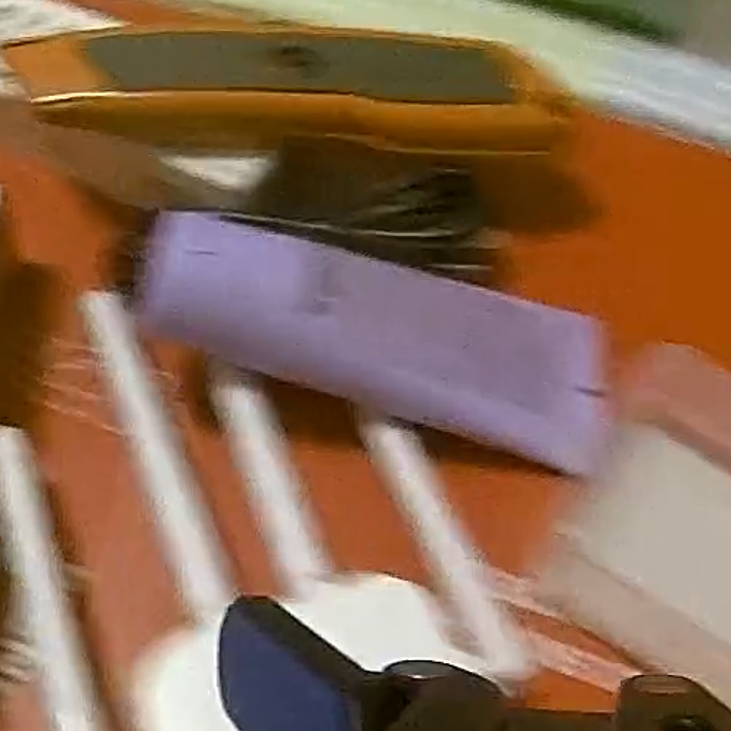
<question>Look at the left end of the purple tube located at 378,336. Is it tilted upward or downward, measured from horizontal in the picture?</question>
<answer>Upward</answer>
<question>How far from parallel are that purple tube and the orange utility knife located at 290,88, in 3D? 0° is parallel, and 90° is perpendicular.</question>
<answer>20 deg</answer>
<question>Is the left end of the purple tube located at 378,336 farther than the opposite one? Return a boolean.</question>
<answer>False</answer>
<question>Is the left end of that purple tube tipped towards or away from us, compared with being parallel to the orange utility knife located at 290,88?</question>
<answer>Towards us</answer>
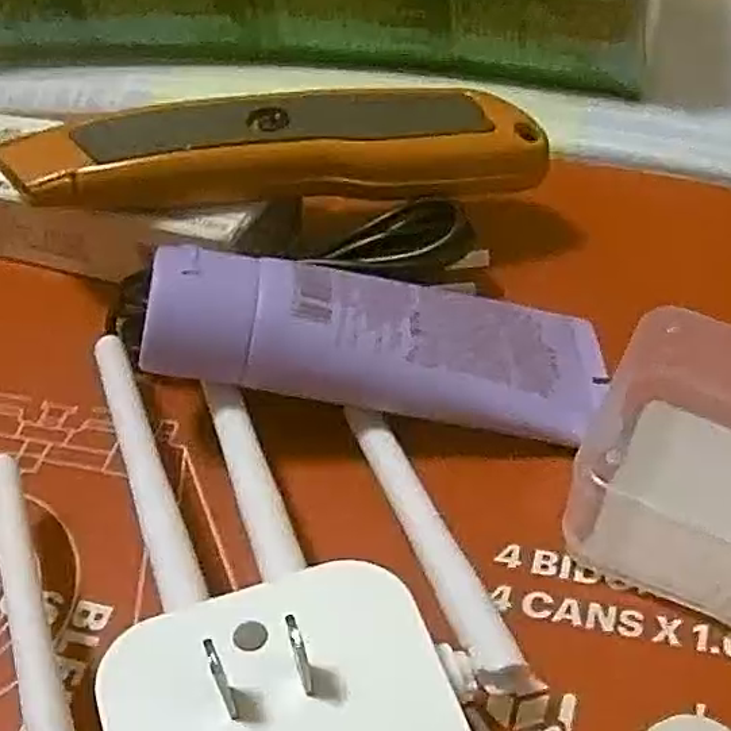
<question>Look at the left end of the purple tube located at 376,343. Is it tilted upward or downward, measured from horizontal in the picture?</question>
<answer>Upward</answer>
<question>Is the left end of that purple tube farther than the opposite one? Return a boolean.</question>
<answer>False</answer>
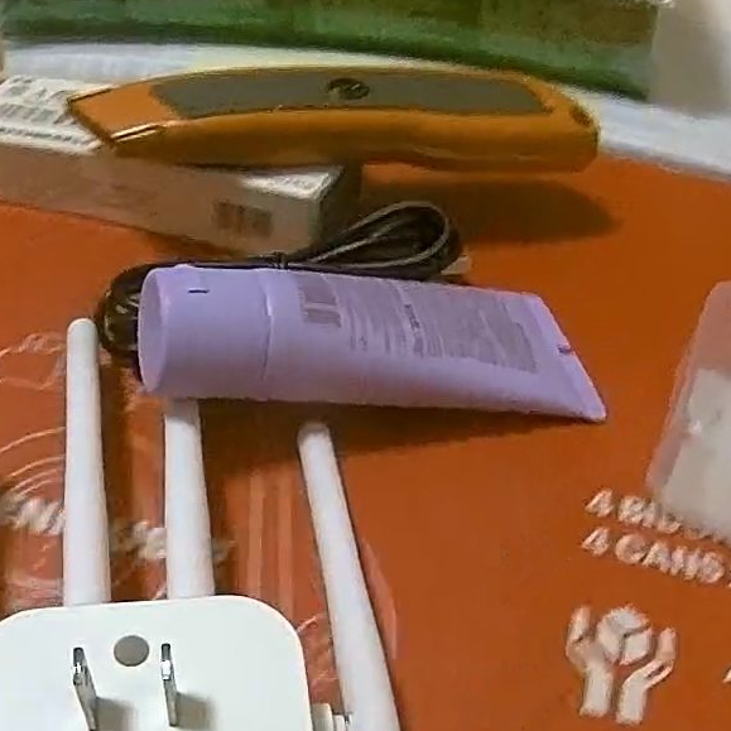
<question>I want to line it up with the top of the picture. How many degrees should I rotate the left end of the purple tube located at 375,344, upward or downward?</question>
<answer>Turn it 5 deg downward</answer>
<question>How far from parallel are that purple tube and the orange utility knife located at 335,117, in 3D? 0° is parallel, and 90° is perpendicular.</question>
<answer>13 deg</answer>
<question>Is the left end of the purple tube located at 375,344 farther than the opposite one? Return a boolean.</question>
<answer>False</answer>
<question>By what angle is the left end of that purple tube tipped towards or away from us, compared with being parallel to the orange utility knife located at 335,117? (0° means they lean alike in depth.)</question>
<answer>12 deg towards us</answer>
